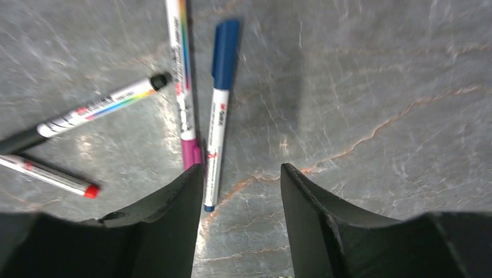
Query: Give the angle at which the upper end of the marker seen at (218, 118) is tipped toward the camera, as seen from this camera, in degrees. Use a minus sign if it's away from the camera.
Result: 25
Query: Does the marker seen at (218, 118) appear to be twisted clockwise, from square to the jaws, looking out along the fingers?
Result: yep
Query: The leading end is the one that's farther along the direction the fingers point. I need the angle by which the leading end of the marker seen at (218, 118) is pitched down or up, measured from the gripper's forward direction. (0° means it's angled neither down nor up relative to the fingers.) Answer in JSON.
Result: {"direction": "up", "degrees": 65}
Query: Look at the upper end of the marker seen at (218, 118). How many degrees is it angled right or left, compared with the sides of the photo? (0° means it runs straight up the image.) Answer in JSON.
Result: {"direction": "right", "degrees": 6}
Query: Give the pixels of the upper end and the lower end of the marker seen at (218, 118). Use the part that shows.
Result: (229, 18) and (208, 212)
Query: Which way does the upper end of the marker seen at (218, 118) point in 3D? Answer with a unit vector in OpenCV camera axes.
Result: (0.15, -0.89, -0.42)
